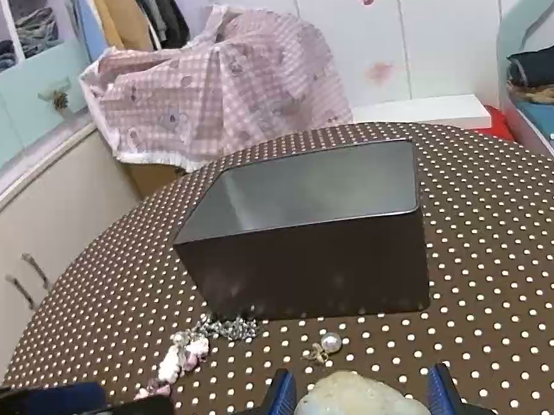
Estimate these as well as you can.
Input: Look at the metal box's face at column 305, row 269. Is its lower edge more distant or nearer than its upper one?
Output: more distant
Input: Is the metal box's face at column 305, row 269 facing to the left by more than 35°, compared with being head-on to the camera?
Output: no
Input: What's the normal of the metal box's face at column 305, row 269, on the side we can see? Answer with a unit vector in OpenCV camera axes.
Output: [-0.24, 0.54, -0.81]
